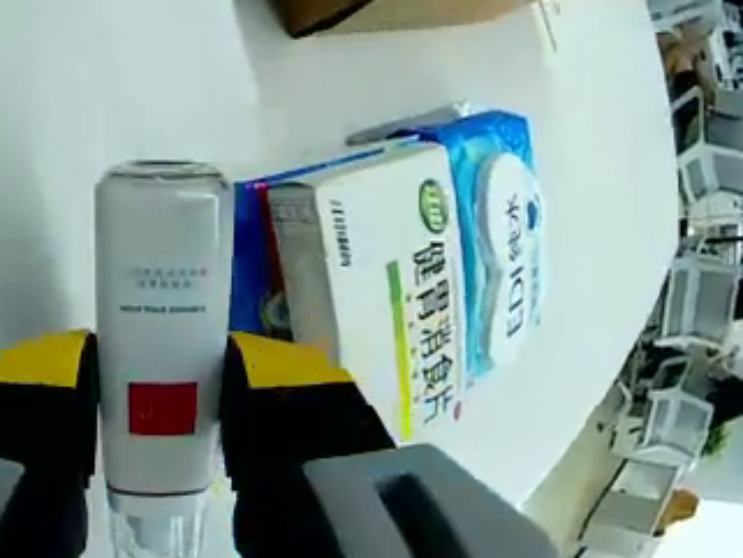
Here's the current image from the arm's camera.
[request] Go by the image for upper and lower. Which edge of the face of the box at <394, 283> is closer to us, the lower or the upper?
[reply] upper
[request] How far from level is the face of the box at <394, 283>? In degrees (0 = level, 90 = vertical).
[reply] 1 degree
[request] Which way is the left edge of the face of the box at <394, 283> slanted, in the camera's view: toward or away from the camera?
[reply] toward
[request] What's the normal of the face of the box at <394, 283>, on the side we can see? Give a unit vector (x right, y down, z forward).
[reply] x=0.67, y=0.11, z=-0.74
